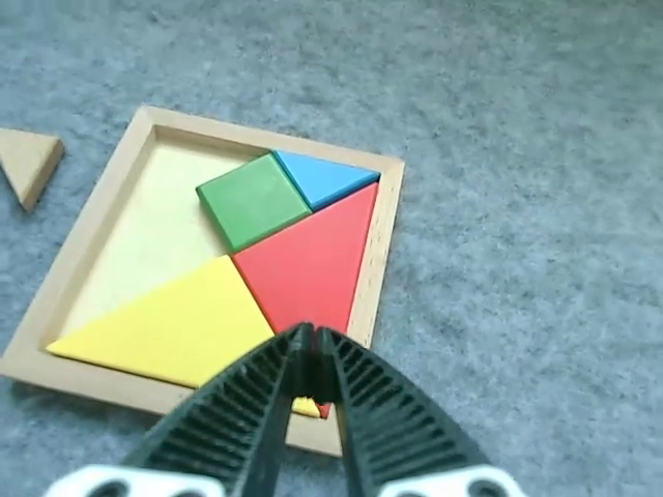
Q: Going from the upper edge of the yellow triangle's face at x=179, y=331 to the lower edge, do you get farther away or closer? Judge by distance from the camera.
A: closer
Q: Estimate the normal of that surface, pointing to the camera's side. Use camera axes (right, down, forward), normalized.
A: [0.04, -0.45, -0.89]
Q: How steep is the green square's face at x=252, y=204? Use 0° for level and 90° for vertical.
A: 1°
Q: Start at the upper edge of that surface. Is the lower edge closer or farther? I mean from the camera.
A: closer
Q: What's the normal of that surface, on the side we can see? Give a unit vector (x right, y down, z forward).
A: [0.04, -0.46, -0.88]
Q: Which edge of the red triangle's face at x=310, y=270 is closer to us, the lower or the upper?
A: the lower edge
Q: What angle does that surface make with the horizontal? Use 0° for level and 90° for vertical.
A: 1°
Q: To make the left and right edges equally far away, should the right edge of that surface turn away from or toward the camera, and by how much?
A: turn it toward the camera by 1°
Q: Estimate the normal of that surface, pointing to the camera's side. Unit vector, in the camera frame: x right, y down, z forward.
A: [0.05, -0.45, -0.89]
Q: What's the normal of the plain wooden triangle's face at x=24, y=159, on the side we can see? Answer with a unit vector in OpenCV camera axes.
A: [0.07, -0.46, -0.88]
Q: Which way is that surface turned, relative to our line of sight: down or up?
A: up
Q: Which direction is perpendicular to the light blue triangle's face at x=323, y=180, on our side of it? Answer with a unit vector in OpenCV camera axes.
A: [0.06, -0.48, -0.88]
